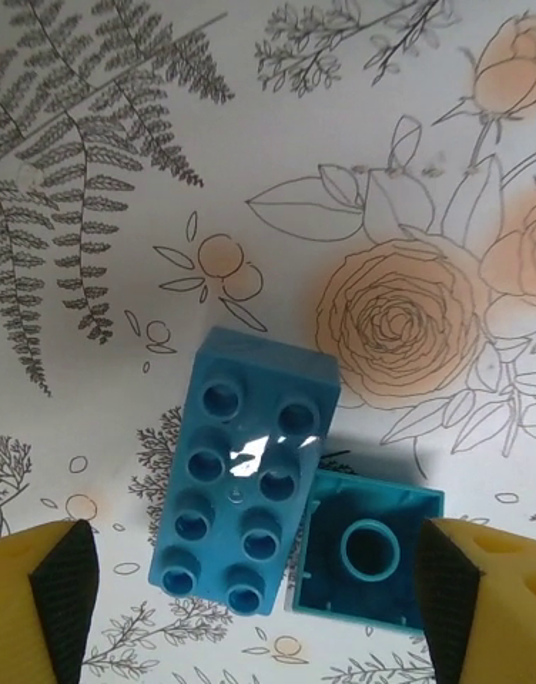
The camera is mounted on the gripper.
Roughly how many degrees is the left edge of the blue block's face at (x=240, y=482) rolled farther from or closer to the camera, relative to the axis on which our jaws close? Farther by 6°.
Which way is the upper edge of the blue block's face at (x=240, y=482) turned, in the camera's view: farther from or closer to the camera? Closer.
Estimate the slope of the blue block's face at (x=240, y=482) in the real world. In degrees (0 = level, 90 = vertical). 0°.
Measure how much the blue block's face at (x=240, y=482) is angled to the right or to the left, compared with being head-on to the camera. Left by 8°.
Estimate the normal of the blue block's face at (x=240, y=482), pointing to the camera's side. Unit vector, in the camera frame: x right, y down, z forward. (-0.07, 0.29, -0.95)
